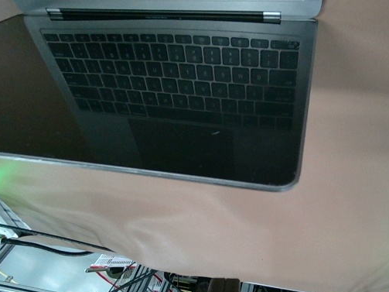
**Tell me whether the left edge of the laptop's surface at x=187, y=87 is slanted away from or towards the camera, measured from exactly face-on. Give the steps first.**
Normal (right, down, forward): (-0.16, -0.78, -0.60)
Result: Away

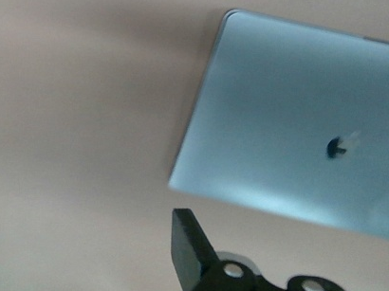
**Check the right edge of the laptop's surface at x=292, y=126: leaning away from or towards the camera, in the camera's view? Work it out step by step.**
Normal (right, down, forward): (0.13, 0.53, -0.84)
Result: Away

